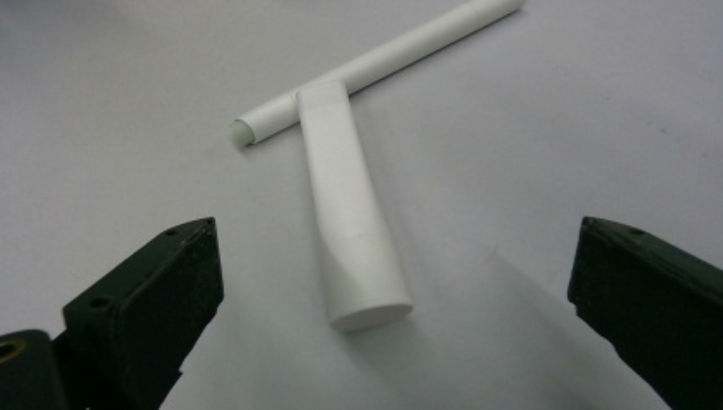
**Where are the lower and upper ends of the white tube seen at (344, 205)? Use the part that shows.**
(371, 325) and (318, 84)

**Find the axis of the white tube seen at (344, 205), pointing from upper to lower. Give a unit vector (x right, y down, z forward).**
[0.21, 0.85, -0.49]

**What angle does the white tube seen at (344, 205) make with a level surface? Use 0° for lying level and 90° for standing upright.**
2 degrees

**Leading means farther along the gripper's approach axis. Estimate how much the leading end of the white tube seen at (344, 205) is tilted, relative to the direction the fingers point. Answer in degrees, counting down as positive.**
-42

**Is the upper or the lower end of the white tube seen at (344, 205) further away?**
the upper end

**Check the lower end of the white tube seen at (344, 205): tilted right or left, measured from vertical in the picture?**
right

